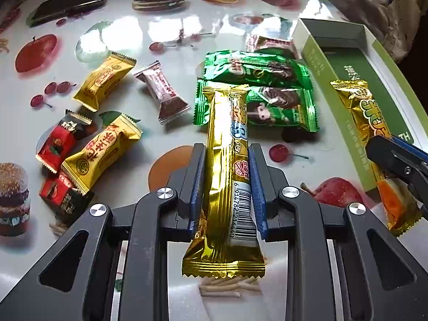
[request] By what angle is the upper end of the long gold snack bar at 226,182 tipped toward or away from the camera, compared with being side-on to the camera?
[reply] Away from the camera by 31°
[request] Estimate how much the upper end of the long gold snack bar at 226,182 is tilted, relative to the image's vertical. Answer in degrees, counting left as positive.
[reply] -2
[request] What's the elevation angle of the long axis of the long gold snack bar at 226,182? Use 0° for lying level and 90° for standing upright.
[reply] 10°
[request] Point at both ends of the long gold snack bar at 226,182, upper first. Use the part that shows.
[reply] 230,85 and 222,277
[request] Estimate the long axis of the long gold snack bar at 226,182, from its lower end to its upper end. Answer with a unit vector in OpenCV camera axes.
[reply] x=0.07, y=-0.86, z=0.51
